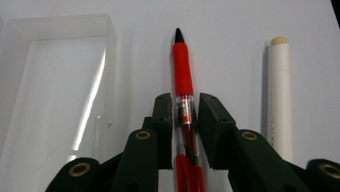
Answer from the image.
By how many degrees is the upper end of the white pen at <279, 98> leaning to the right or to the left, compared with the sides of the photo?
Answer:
0 deg
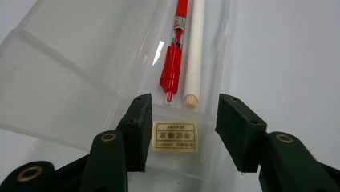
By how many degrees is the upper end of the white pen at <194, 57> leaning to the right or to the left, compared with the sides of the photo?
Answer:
right by 5 deg
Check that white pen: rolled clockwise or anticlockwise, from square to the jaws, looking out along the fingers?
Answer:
clockwise
